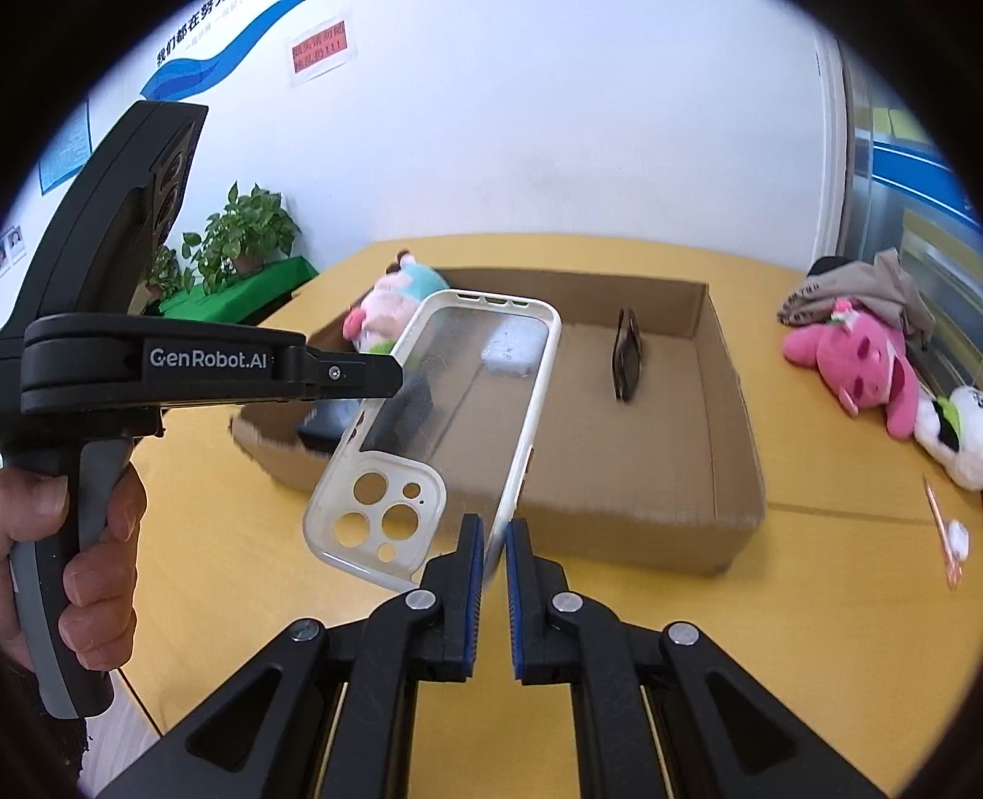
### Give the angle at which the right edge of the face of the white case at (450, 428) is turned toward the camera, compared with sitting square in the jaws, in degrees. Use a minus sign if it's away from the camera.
6

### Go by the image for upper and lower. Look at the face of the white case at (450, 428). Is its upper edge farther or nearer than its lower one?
farther

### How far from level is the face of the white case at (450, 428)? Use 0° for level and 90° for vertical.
15°

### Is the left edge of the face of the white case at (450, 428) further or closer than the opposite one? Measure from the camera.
further

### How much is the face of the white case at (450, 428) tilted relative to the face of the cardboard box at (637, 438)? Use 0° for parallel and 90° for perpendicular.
14°

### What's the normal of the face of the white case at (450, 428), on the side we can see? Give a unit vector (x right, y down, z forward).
[-0.11, -0.59, -0.80]

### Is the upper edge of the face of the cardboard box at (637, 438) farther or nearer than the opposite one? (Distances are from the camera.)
farther

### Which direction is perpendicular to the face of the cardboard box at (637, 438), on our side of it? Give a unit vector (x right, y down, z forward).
[-0.11, -0.77, -0.63]

